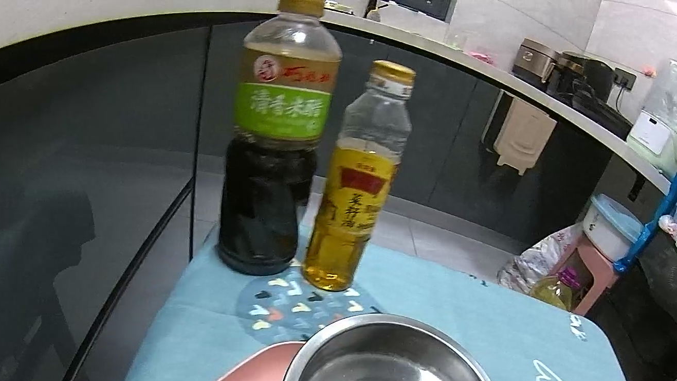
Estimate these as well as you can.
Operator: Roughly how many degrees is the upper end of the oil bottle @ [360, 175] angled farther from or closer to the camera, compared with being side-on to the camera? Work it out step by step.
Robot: Ends: upper [396, 63]; lower [322, 289]
Axis, lower to upper (right, down, forward): [0.27, -0.89, -0.36]
Result: 20 degrees closer to the camera.
